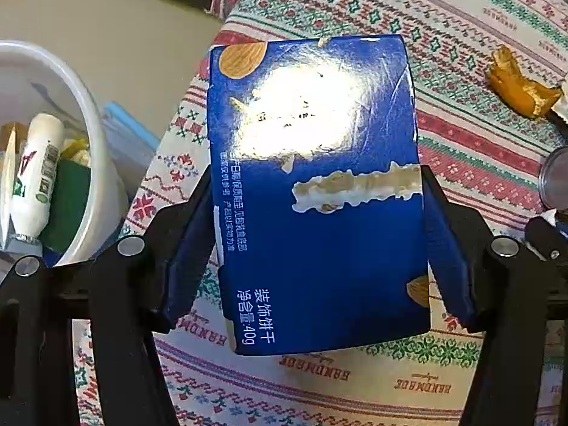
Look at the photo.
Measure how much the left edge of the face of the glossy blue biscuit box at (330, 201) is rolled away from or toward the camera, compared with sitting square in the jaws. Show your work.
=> Normal (right, down, forward): (0.05, 0.03, -1.00)
Line between the fingertips: (1.00, 0.02, -0.08)
Result: 7 degrees toward the camera.
